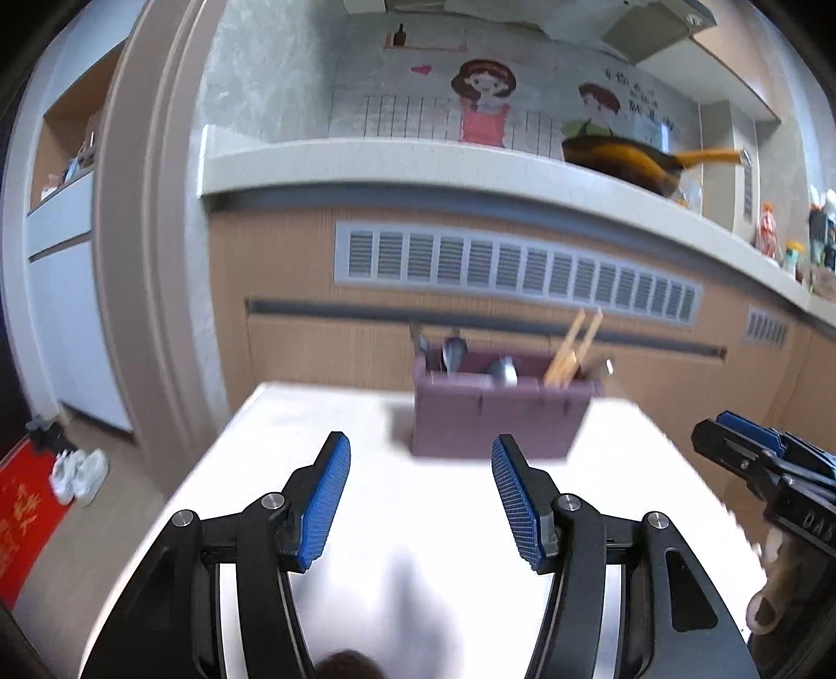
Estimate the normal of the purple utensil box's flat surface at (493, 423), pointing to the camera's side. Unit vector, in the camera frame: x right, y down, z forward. x=-0.03, y=0.42, z=-0.91
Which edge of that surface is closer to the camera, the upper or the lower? Upper.
